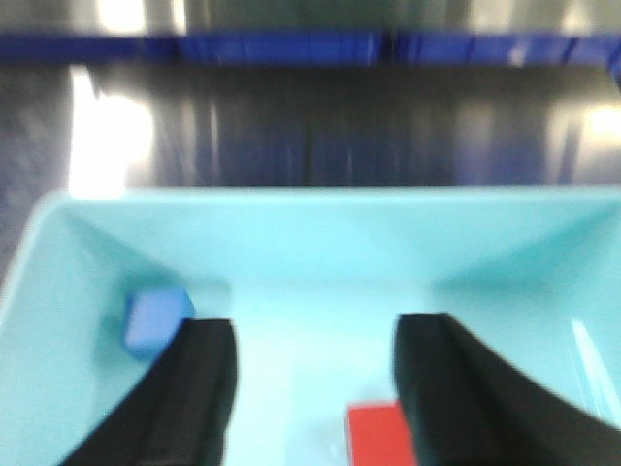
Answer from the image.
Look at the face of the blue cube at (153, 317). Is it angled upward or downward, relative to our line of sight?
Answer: Up
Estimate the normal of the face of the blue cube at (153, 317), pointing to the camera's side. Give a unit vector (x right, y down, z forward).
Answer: x=0.02, y=-0.52, z=-0.86
